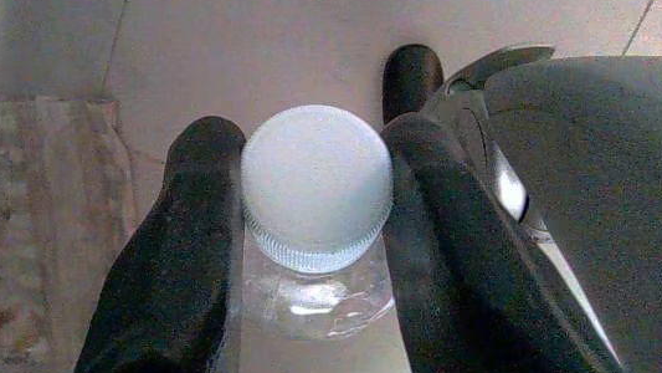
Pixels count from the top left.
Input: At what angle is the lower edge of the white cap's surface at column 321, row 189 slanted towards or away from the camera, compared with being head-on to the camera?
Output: 7° towards the camera.
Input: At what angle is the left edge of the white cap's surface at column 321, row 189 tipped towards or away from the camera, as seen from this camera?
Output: 4° towards the camera.
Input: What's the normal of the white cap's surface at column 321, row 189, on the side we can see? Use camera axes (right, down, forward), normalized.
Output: x=0.09, y=-0.14, z=-0.99
